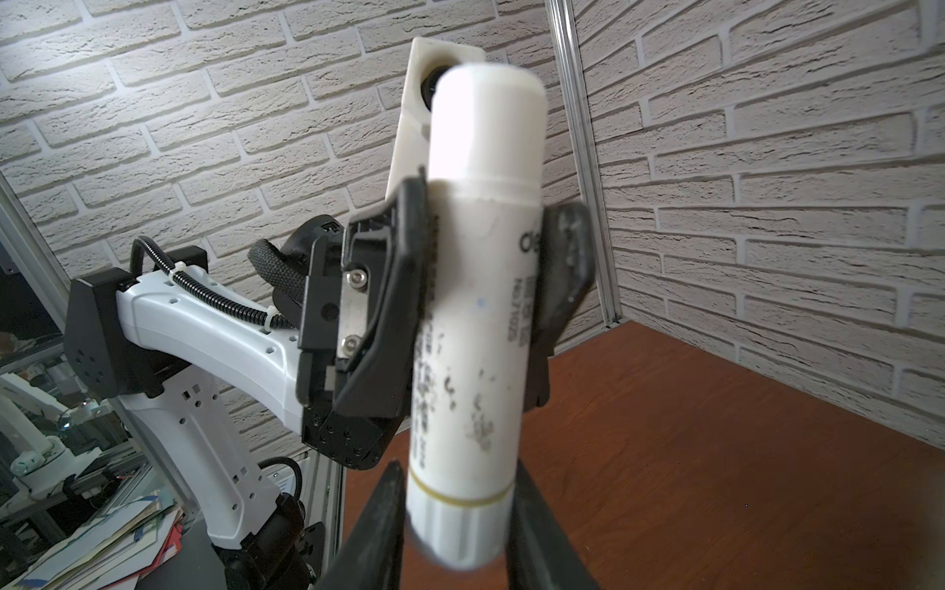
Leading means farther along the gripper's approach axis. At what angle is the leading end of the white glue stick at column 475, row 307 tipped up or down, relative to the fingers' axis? 72° up
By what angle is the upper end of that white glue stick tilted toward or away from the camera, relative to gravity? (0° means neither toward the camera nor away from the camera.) 8° away from the camera
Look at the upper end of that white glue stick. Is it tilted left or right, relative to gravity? Right
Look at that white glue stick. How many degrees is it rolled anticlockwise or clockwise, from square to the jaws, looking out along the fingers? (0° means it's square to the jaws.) 4° clockwise
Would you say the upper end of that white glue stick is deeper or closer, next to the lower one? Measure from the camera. Closer
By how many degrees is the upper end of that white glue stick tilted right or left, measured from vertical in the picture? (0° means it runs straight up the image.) 4° right
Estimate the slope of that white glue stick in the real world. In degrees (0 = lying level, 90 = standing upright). 67°
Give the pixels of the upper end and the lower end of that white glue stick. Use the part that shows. column 491, row 63 and column 456, row 569
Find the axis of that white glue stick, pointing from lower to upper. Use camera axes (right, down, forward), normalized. x=0.07, y=-0.98, z=-0.16
